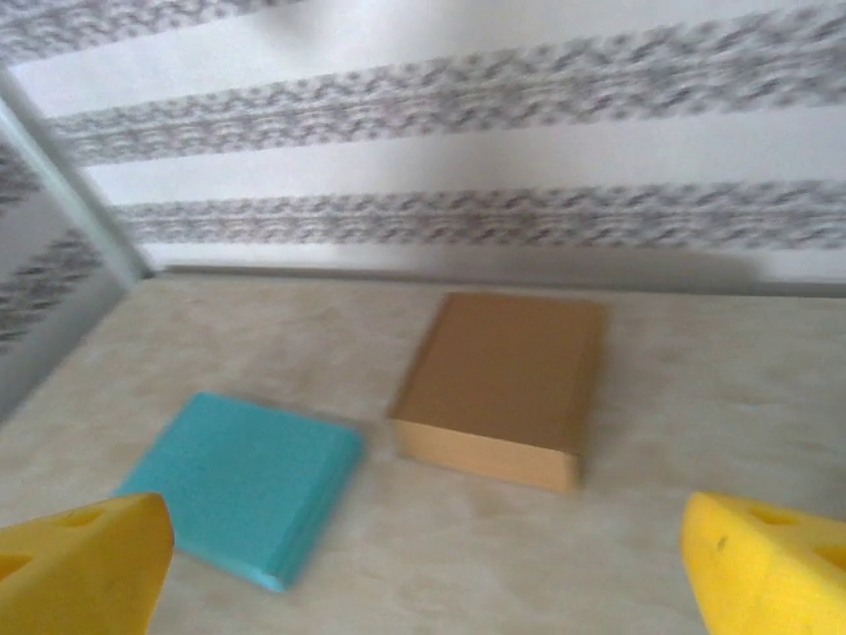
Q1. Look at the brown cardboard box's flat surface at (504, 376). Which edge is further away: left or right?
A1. Left

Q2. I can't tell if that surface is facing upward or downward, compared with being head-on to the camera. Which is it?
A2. Up

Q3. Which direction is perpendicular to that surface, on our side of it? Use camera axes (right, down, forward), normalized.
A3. (-0.25, -0.70, -0.67)

